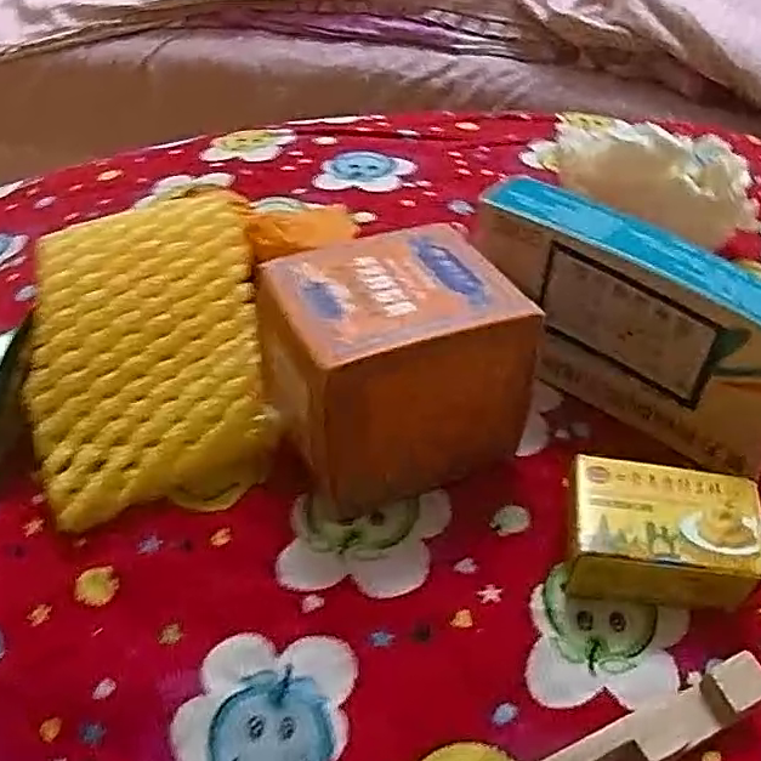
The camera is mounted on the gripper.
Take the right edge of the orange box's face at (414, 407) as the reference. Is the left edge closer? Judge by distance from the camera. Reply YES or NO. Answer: YES
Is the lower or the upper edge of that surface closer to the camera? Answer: Upper
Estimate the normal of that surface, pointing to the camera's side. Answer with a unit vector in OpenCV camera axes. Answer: x=0.39, y=0.55, z=-0.73
